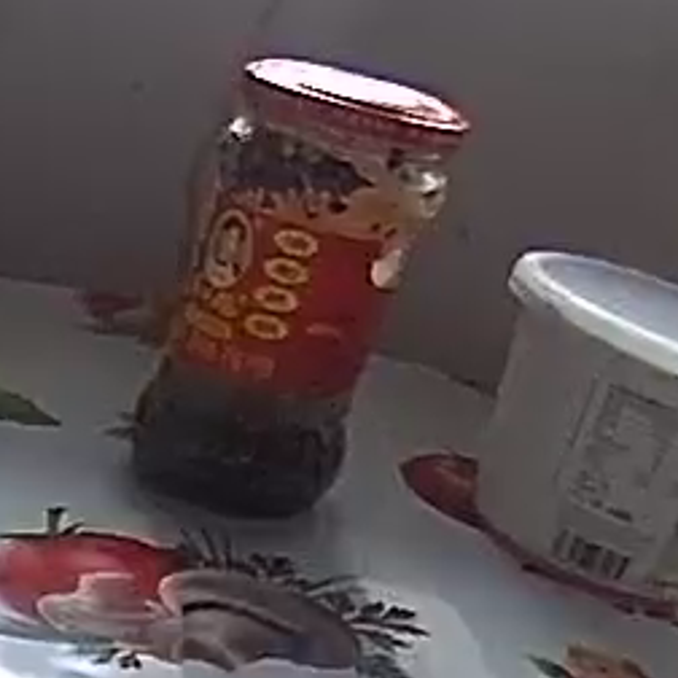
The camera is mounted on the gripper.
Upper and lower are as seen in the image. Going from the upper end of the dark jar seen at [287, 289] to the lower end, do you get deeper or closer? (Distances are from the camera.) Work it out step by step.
Ends: lower [221, 511]; upper [360, 72]
Axis, upper to lower (right, down, forward): [-0.27, 0.92, 0.27]
Result: Deeper
